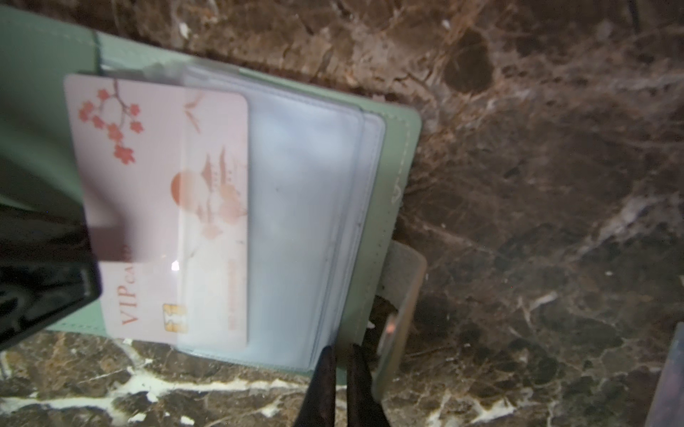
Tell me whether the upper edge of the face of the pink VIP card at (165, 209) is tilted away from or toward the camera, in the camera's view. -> Toward the camera.
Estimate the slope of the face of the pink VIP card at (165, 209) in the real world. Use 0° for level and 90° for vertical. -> 1 deg.
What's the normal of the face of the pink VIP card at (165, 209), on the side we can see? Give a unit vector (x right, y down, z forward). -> (0.01, 0.24, -0.97)
